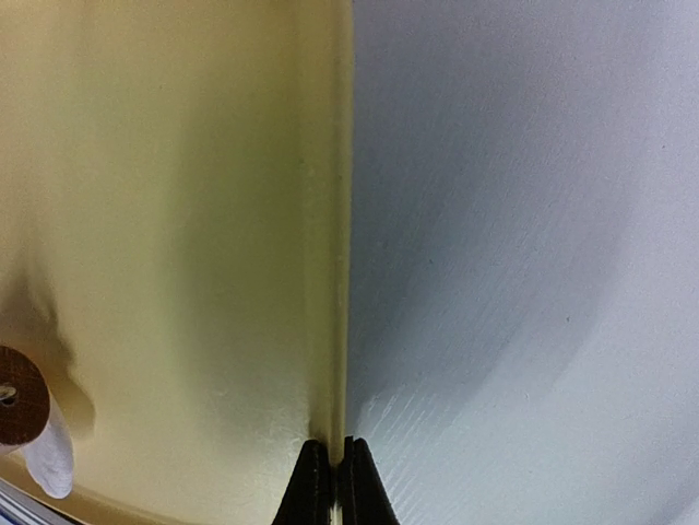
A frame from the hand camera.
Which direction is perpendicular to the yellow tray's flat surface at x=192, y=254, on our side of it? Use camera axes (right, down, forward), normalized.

(-0.04, 0.31, -0.95)

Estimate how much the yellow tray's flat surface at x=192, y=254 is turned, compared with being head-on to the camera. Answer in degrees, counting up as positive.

-19

